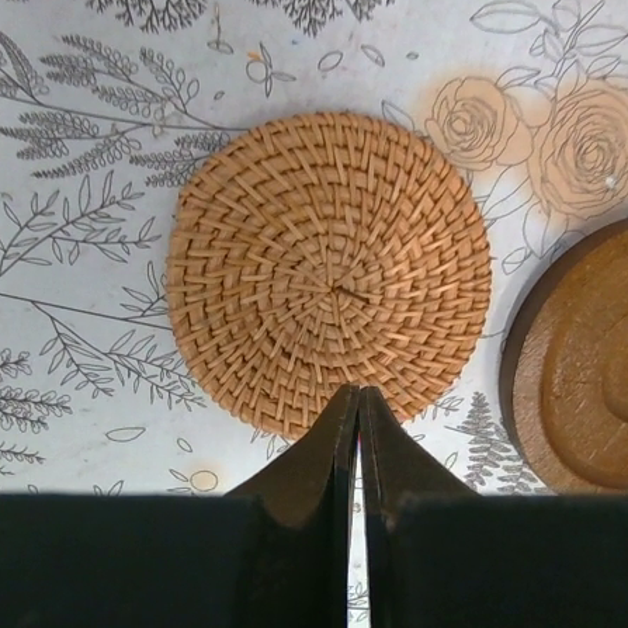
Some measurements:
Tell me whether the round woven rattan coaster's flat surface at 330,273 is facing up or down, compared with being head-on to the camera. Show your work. Normal (right, down, forward): x=0.09, y=0.24, z=-0.97
Result: down
